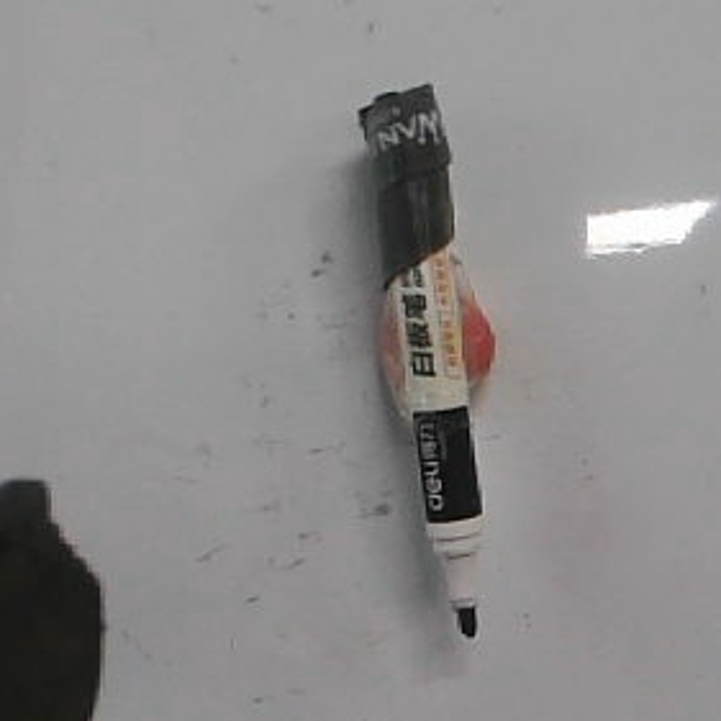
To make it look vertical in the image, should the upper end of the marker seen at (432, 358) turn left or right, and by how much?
turn it 7 degrees right
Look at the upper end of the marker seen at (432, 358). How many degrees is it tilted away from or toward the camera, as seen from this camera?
1 degree toward
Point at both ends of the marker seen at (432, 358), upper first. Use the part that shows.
(397, 88) and (468, 635)
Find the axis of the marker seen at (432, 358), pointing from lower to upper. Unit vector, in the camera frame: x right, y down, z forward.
[-0.13, -0.99, -0.01]
